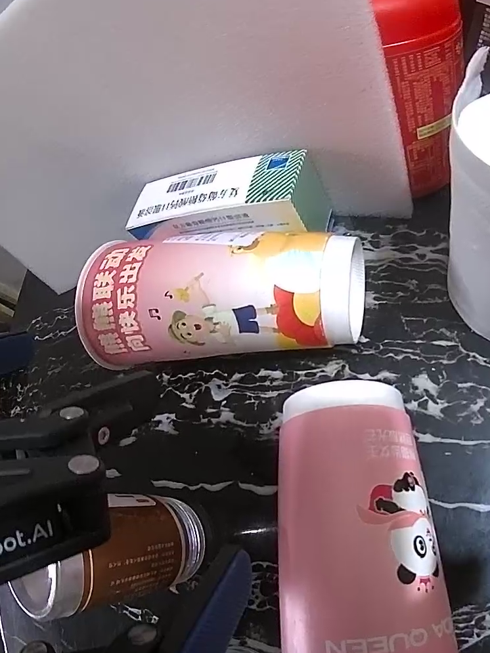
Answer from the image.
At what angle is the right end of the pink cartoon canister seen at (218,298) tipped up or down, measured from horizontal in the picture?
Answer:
6 degrees up.
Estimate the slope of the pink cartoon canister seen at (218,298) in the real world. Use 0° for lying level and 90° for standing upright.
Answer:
8 degrees.
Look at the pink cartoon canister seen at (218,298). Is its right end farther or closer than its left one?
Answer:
Closer.
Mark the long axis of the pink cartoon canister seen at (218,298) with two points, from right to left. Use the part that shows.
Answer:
(364,291) and (75,319)
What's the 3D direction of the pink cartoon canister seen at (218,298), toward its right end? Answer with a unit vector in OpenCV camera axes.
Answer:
(0.94, -0.04, -0.35)
